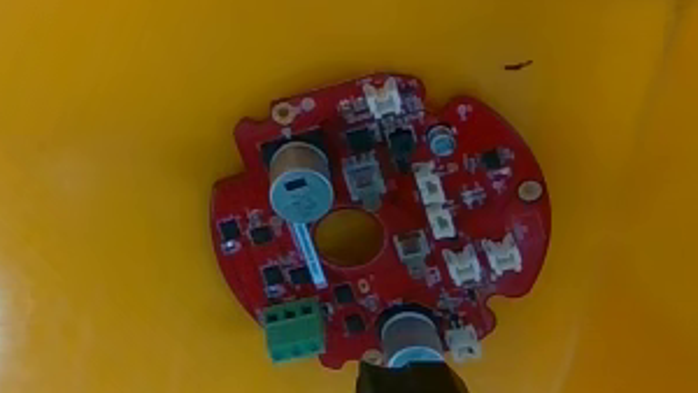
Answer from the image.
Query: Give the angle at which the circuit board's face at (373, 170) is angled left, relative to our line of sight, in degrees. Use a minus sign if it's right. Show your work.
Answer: Normal (right, down, forward): x=0.08, y=0.52, z=-0.85
Result: -7
